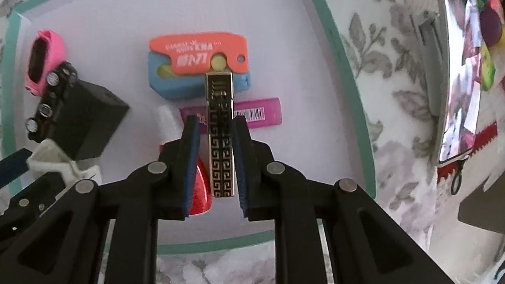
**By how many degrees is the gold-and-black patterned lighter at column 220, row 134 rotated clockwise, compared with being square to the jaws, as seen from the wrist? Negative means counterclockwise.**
-2

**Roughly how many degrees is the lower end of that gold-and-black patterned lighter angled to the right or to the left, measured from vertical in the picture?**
1 degree to the right

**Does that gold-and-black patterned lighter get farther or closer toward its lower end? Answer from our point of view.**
farther

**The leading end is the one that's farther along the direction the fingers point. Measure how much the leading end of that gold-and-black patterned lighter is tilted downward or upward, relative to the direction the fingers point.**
72 degrees upward

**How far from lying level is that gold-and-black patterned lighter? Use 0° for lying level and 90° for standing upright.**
15 degrees

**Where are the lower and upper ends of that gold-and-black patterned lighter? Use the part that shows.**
column 221, row 197 and column 218, row 72

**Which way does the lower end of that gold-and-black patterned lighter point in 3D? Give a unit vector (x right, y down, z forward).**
(0.01, 0.95, 0.30)

